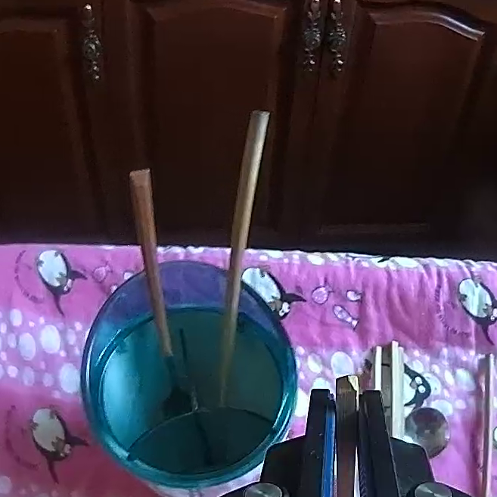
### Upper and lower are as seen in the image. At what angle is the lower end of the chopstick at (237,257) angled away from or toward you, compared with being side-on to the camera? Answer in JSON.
{"direction": "away", "degrees": 24}

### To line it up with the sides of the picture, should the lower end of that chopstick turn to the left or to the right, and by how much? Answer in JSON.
{"turn": "right", "degrees": 7}

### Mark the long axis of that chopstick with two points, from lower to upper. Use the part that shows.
(222,406) and (259,110)

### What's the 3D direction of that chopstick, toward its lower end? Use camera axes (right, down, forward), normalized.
[-0.13, 0.93, 0.34]

